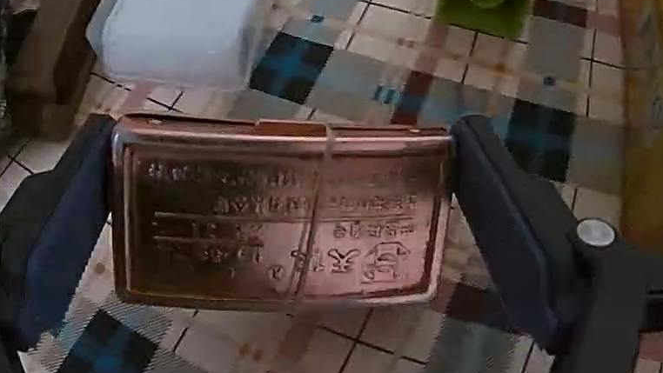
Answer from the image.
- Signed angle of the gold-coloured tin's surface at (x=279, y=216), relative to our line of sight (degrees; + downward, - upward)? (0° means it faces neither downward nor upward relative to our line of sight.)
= 13
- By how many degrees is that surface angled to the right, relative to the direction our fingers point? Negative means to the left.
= 6
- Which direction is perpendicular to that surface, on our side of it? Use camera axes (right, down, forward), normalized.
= x=0.18, y=0.17, z=-0.97
